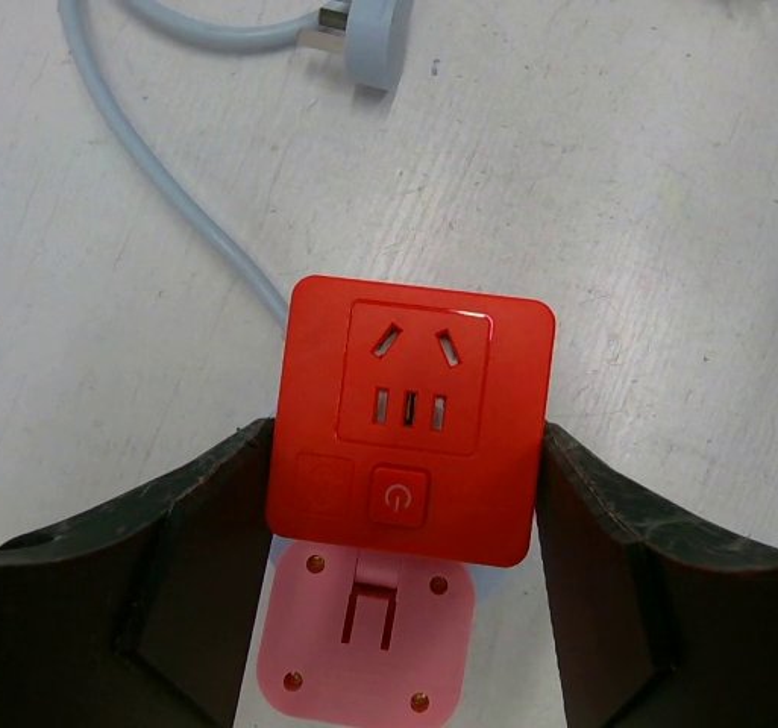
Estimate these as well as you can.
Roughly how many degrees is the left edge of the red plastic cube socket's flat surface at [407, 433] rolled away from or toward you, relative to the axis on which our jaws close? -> Away by 1°
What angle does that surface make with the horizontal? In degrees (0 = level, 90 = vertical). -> 4°
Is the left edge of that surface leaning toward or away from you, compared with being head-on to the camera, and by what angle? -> Away by 4°
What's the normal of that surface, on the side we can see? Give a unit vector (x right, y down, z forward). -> x=-0.10, y=-0.05, z=-0.99
